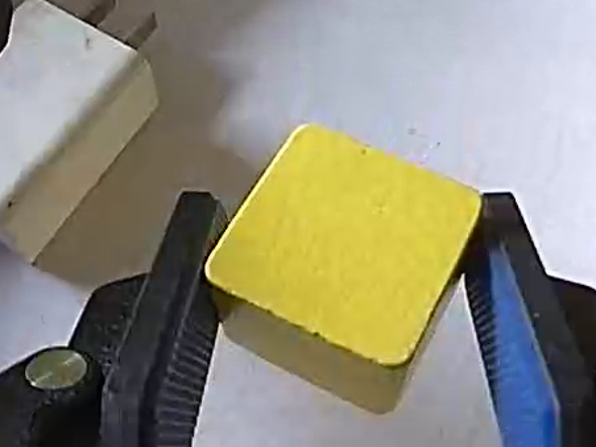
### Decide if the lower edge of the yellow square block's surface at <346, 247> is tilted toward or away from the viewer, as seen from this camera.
Toward

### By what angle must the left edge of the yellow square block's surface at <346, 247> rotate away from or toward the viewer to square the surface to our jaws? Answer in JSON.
{"turn": "toward", "degrees": 1}

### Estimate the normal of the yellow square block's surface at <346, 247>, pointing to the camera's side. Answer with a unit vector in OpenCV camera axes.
x=-0.06, y=-0.44, z=-0.90

